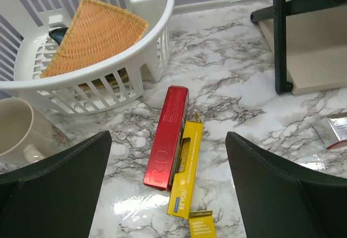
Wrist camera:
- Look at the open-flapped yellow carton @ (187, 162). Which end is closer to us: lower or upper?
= Lower.
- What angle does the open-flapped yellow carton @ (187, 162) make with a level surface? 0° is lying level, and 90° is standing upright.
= 0°.
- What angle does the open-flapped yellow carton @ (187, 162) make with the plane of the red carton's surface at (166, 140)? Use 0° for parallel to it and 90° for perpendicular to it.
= 1°.
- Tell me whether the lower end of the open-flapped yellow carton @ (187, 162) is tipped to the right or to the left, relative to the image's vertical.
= Left.
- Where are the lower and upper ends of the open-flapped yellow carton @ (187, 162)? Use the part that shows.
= (177, 217) and (196, 113)
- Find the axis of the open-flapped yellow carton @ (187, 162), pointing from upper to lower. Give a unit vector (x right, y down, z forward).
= (-0.21, 0.90, -0.39)
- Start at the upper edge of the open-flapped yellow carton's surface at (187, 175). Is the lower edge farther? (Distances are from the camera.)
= No.
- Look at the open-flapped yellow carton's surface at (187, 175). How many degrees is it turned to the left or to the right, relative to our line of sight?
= 2° left.
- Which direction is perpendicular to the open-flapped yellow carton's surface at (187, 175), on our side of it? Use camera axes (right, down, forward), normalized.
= (-0.09, -0.41, -0.91)
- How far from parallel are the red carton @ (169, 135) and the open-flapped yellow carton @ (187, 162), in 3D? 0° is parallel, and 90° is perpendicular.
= 1°.
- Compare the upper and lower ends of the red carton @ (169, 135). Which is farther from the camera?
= Upper.
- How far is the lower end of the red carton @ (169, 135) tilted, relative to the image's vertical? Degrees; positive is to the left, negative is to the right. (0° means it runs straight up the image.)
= 12
